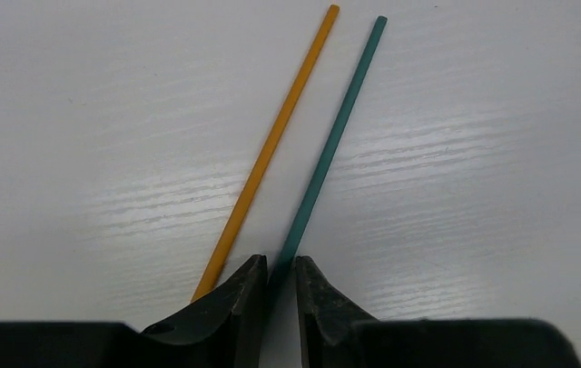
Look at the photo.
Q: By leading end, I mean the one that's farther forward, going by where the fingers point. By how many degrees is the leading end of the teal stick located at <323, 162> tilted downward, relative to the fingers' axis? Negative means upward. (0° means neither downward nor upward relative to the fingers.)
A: -41
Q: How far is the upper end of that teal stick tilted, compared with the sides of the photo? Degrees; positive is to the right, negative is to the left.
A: 22
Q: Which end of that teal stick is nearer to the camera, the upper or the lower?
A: the lower end
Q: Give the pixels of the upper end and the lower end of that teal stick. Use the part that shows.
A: <383, 16> and <272, 290>
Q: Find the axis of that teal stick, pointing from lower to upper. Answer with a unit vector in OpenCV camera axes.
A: [0.37, -0.92, 0.07]
